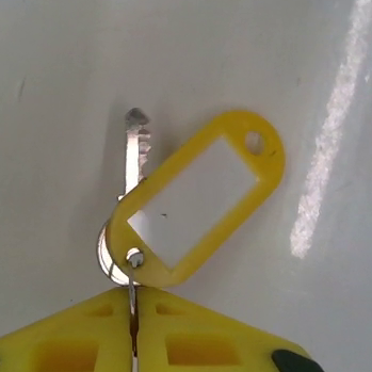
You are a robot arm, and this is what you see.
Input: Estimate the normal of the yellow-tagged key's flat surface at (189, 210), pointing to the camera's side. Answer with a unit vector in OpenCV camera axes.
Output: x=0.25, y=0.10, z=-0.96
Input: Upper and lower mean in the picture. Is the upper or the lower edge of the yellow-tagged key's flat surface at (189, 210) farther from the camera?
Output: lower
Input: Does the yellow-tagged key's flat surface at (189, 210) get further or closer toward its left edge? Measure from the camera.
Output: closer
